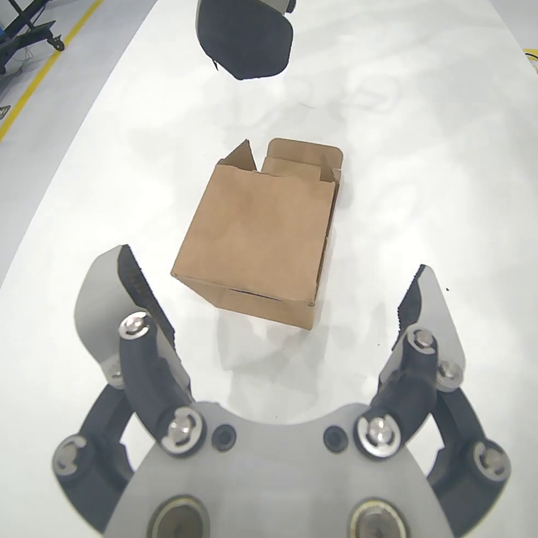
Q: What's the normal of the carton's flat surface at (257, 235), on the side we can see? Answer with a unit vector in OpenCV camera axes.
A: x=-0.15, y=-0.32, z=-0.94
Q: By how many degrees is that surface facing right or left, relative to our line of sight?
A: 12° left.
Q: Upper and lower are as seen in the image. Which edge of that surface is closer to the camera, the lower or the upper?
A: The lower edge.
